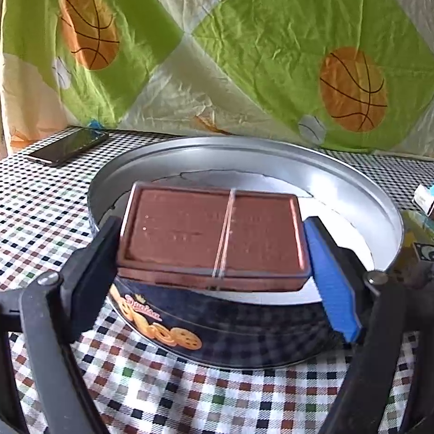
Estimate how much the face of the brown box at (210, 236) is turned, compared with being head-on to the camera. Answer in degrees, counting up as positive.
30
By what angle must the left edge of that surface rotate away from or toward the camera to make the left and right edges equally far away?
Turn it away from the camera by 3°
